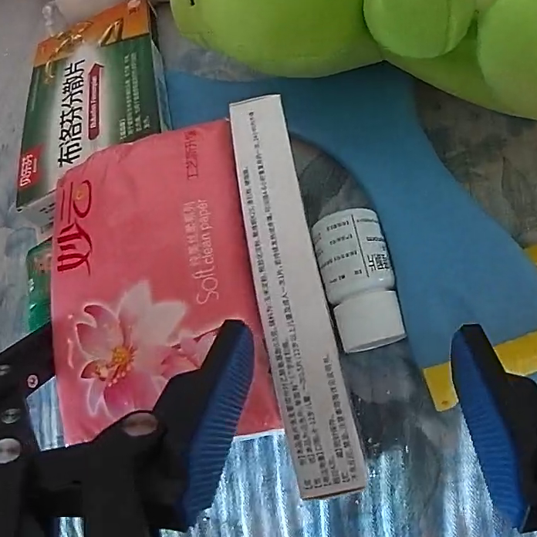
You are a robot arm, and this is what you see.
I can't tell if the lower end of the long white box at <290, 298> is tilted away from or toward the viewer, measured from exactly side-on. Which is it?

toward

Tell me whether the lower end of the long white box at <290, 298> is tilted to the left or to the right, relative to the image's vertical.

right

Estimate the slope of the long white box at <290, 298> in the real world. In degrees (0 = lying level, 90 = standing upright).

0°

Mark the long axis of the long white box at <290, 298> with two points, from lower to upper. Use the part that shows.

<335, 495> and <255, 98>

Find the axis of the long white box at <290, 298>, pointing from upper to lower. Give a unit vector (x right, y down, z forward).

x=0.16, y=0.93, z=-0.33

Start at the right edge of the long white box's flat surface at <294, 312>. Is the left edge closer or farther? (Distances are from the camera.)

farther

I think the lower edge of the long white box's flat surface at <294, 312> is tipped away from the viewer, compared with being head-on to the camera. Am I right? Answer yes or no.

no

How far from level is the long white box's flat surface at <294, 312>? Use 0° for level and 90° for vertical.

4°

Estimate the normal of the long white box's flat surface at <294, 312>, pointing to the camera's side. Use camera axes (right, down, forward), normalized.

x=-0.25, y=-0.29, z=-0.92

